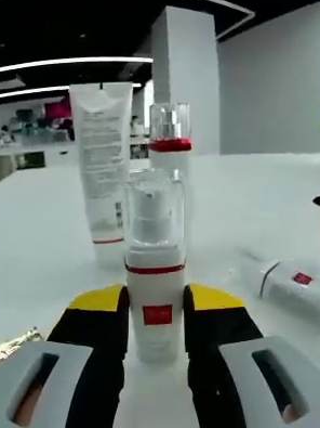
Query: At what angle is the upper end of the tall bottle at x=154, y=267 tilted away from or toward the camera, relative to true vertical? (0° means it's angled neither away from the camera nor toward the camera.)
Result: 0 degrees.
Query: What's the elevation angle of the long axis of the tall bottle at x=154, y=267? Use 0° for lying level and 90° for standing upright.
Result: 89 degrees.
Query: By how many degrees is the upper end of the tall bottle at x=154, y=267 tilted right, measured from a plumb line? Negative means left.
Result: 1
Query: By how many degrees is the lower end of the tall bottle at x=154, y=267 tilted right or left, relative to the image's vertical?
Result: 0 degrees.
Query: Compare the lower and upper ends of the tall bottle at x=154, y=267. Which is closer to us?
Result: Upper.
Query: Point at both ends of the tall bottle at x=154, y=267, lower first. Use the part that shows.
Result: x=154, y=362 and x=153, y=169
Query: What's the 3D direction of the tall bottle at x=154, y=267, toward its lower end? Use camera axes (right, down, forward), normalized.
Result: (0.00, 0.93, 0.37)
